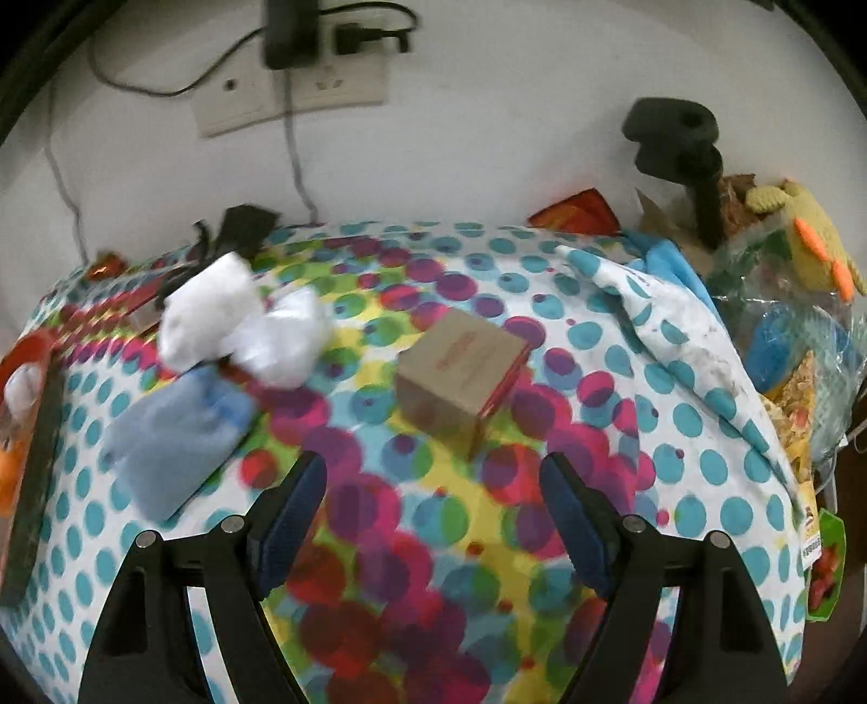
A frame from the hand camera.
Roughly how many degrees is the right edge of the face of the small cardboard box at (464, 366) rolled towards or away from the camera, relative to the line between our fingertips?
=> Towards by 1°.
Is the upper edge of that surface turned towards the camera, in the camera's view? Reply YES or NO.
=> NO
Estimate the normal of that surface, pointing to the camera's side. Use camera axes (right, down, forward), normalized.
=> x=0.00, y=-0.66, z=-0.75
